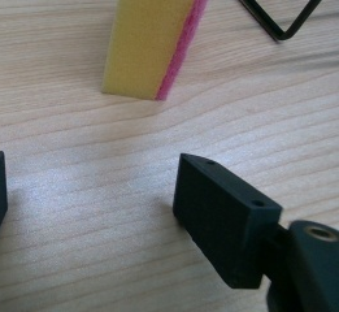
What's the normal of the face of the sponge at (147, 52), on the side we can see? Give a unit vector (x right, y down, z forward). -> [-0.02, 0.83, -0.56]
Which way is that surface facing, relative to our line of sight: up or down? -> Down.
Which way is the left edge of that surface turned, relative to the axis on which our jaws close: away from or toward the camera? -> Away.
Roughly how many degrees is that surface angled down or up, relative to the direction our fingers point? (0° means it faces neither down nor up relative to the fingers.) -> Down by 41°.
